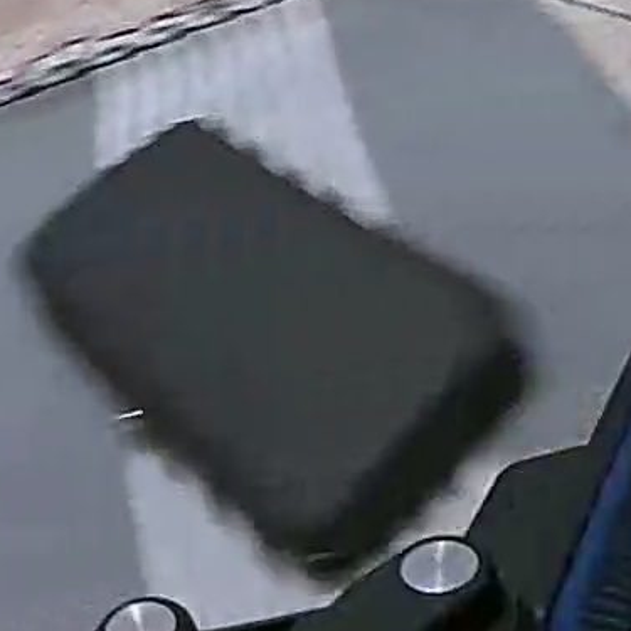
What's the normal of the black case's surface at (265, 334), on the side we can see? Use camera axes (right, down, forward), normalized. (-0.33, -0.64, -0.69)
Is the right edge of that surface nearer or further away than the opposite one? nearer
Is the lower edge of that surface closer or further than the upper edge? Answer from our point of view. closer
